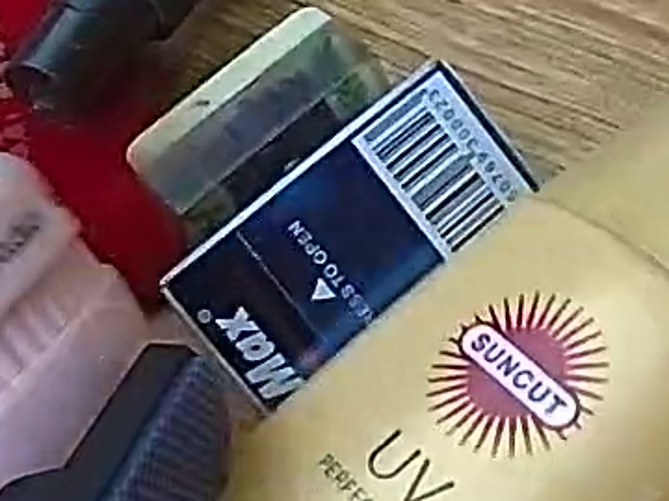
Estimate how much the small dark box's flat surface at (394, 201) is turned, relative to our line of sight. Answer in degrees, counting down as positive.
-13
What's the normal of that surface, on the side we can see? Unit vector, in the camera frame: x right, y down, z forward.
(0.06, -0.17, -0.98)
